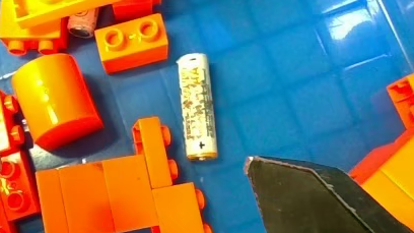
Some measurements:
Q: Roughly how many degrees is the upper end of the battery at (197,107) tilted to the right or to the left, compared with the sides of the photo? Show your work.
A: Ends: upper (192,53); lower (201,160)
Result: 5° left
